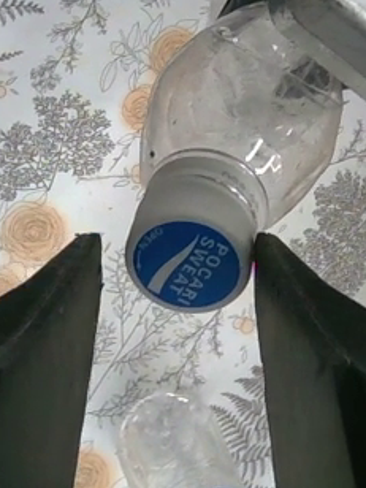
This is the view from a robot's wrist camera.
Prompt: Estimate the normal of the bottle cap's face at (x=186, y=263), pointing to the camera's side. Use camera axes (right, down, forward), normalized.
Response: [-0.17, 0.53, -0.83]

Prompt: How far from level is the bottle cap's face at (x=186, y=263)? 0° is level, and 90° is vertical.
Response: 33°

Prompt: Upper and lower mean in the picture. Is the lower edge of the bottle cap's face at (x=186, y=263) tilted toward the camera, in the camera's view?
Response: no

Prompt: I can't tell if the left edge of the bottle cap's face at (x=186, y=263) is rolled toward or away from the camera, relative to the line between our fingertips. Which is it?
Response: away from the camera

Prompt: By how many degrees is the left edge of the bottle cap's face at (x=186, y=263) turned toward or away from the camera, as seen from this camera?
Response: away from the camera by 12°

